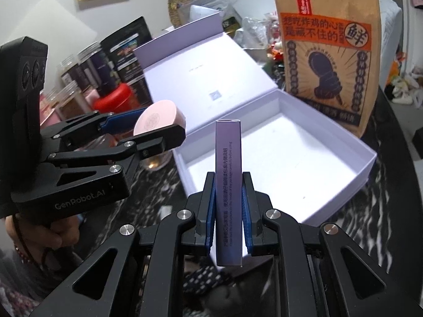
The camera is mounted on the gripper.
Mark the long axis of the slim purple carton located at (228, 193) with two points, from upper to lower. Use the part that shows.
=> (228, 119) and (229, 265)
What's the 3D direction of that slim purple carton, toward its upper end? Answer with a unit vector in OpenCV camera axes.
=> x=0.01, y=-0.99, z=0.14
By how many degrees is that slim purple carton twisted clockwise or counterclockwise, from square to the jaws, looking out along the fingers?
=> 1 degree counterclockwise.
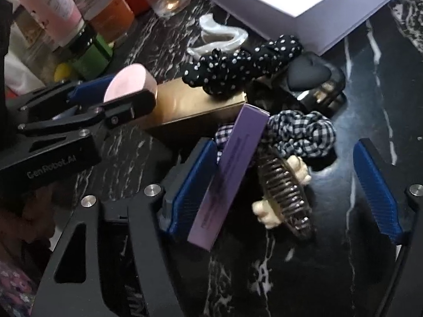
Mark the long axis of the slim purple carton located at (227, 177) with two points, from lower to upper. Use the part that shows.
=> (199, 247) and (256, 107)
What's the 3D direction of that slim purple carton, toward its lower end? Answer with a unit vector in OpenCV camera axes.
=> x=-0.37, y=0.90, z=0.25
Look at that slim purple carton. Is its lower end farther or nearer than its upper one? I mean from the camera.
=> Farther.
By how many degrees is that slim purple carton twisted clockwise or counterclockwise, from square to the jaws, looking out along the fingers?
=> 24 degrees clockwise.
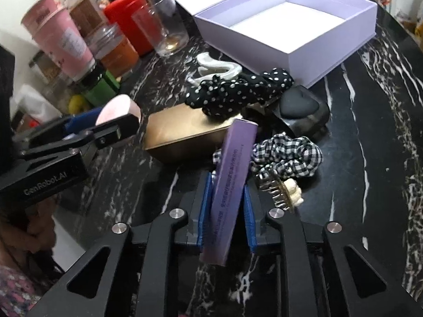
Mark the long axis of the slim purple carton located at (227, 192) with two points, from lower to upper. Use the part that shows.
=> (213, 264) and (241, 119)
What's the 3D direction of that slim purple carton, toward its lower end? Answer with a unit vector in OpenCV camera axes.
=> x=-0.20, y=0.98, z=-0.06
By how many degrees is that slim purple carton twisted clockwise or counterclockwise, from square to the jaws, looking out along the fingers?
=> 12 degrees clockwise.
